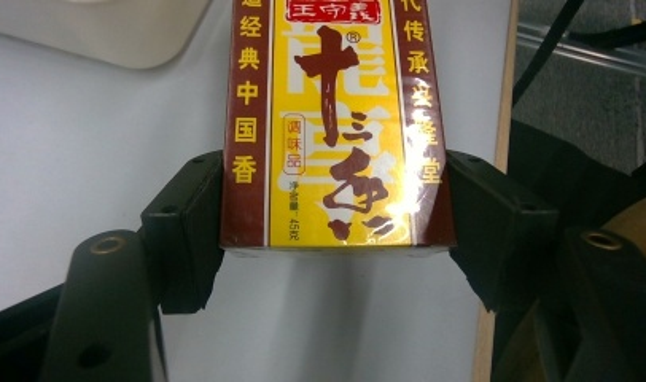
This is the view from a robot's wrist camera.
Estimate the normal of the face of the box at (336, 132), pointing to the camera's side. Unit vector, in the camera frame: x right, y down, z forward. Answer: (0.08, -0.26, -0.96)
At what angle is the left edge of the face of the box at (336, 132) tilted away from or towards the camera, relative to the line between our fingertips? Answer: 3° towards
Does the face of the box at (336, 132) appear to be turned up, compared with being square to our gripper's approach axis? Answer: Yes
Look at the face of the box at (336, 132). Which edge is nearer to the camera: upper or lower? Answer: Lower
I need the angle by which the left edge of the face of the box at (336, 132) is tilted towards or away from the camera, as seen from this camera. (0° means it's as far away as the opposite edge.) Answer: 7° towards
